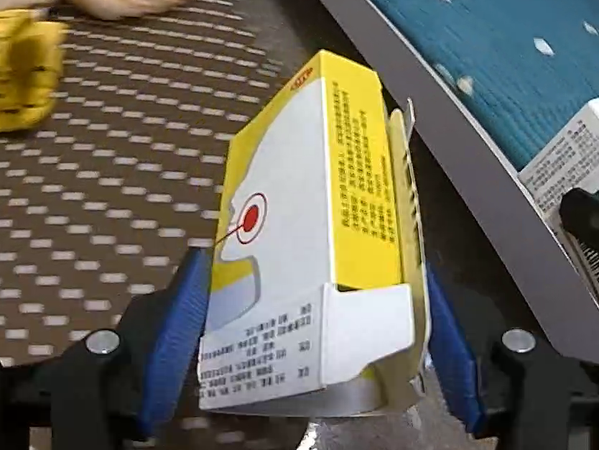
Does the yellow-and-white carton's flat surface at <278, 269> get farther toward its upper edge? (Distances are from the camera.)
yes
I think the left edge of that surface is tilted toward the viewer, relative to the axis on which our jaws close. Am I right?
no
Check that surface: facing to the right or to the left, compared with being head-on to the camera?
left
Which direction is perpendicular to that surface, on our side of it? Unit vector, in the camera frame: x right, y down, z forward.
(-0.75, -0.30, -0.59)
